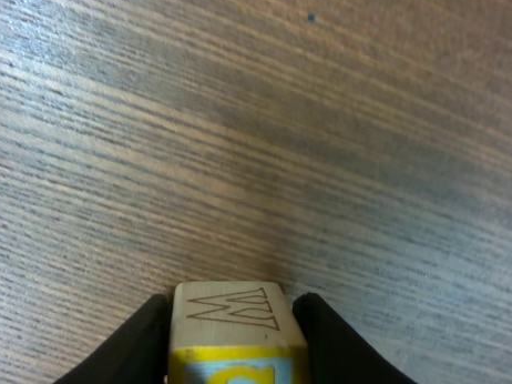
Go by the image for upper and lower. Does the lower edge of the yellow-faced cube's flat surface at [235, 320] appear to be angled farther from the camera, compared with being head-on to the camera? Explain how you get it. Normal (right, down, forward): x=0.05, y=-0.99, z=-0.16
Result: No
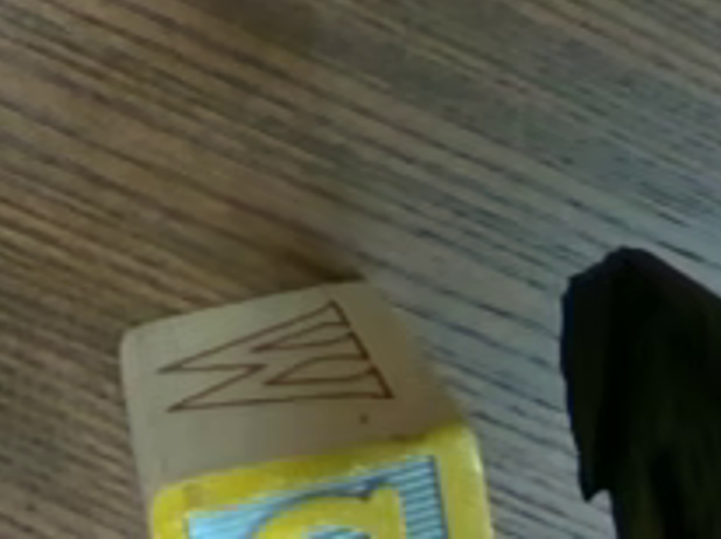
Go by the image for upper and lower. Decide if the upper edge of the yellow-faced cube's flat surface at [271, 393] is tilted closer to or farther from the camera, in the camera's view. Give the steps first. Normal (right, down, forward): x=-0.15, y=-0.89, z=-0.44
Result: Farther
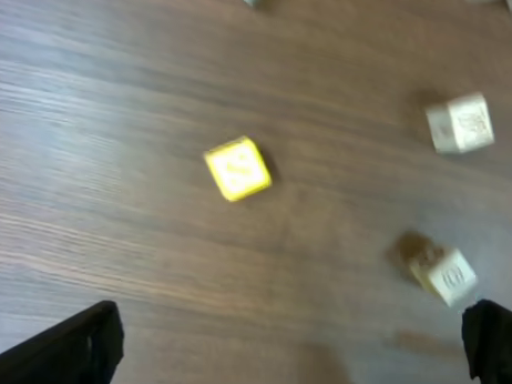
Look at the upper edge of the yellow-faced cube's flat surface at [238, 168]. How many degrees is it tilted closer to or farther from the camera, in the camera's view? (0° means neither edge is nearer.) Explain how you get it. Normal (right, down, forward): x=0.07, y=0.14, z=-0.99
Result: Closer by 4°
